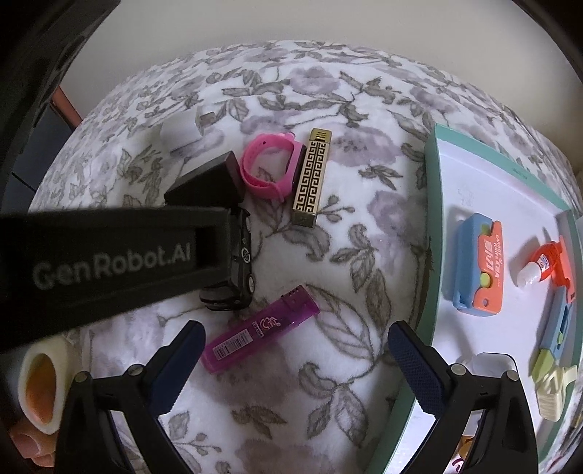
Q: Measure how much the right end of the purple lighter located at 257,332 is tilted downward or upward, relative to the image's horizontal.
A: 33 deg up
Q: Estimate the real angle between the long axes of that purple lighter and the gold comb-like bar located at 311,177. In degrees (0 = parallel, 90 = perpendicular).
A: 44 deg
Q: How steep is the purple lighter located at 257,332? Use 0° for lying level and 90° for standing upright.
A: 1 deg
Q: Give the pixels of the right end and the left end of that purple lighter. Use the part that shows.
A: 310,296 and 203,365
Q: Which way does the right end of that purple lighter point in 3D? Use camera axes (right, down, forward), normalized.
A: [0.82, -0.55, 0.14]
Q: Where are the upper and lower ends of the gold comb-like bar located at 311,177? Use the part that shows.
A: 321,128 and 301,225
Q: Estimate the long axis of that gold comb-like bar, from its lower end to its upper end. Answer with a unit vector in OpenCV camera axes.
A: [0.20, -0.91, 0.37]
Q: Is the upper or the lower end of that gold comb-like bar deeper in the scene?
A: upper
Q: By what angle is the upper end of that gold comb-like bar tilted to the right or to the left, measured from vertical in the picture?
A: 12 deg right
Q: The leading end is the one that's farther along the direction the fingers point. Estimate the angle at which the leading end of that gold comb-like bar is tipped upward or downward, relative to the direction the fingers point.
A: 58 deg up
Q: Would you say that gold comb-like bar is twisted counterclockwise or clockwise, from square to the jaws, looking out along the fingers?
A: CW
